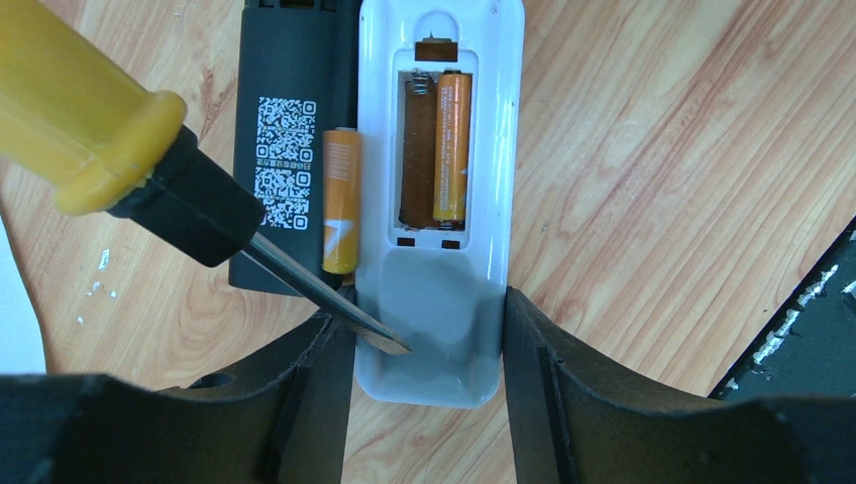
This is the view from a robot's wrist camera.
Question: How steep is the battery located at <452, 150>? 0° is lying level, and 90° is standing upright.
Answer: 1 deg.

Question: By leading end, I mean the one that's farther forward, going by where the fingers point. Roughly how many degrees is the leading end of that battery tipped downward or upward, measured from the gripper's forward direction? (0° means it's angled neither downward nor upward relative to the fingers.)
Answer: 47 deg upward.

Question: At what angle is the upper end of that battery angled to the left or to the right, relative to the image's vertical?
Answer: 2 deg to the right.

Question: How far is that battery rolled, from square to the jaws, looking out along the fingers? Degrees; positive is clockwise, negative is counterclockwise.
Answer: 1

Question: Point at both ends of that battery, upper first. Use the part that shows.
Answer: <454, 72> and <450, 223>

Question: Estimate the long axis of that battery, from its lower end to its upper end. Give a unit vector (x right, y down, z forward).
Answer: x=0.02, y=-0.99, z=-0.13

